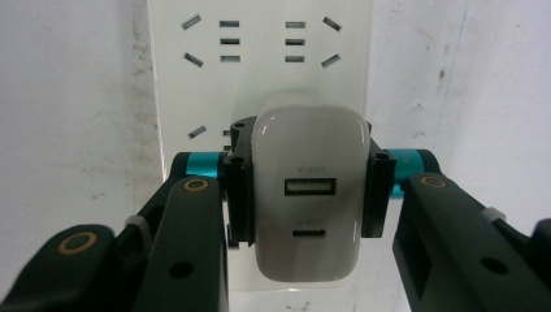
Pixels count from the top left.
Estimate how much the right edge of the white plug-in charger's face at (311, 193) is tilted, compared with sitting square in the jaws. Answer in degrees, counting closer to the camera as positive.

0

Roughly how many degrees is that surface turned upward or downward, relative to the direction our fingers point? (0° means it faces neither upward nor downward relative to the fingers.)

Upward by 2 degrees.

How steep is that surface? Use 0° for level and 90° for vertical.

3 degrees.

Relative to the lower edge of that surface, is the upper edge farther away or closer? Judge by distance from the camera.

Closer.

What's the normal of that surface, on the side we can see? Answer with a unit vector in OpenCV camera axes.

[0.01, 0.27, -0.96]

